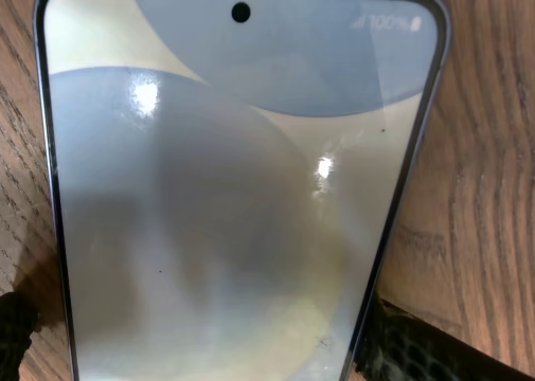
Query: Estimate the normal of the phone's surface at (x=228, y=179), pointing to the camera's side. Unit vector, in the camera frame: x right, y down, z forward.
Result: x=0.15, y=0.35, z=-0.93
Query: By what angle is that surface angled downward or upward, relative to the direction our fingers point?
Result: 6 deg up.
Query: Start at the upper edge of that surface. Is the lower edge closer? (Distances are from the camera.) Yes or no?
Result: No.
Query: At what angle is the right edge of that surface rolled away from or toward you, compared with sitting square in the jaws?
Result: 2 deg toward.
